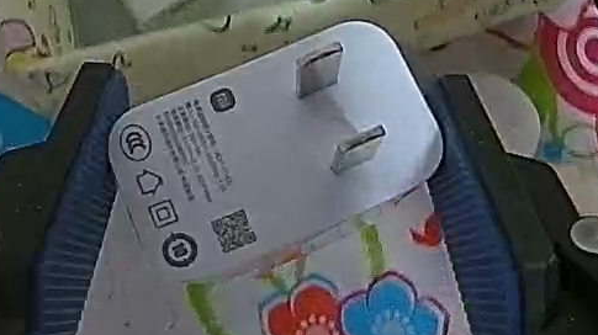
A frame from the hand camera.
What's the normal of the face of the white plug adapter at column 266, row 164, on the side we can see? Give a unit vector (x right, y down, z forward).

x=0.04, y=-0.09, z=-0.99

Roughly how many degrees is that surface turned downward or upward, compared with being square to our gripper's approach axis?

upward by 42°

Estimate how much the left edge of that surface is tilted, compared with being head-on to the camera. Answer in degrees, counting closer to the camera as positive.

0

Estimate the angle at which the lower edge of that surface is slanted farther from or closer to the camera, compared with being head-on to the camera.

closer to the camera by 6°

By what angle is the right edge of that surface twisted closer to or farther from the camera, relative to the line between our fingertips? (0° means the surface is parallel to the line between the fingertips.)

closer to the camera by 1°

